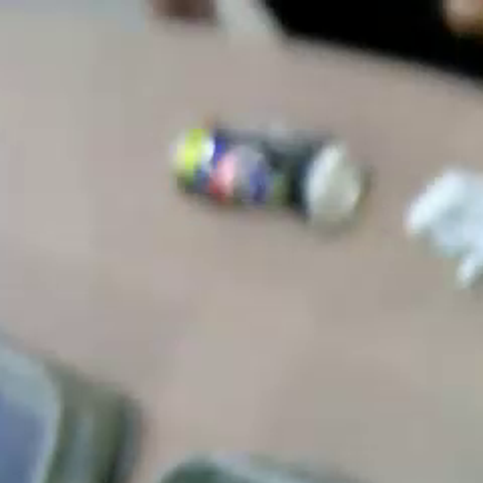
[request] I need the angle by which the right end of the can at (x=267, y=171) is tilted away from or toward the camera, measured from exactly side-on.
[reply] 32 degrees toward
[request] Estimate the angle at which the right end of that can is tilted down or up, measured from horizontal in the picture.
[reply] 8 degrees down
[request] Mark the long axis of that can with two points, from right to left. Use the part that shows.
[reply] (x=363, y=186) and (x=170, y=159)
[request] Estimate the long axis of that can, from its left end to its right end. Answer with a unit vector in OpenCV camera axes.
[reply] x=0.83, y=0.17, z=-0.53
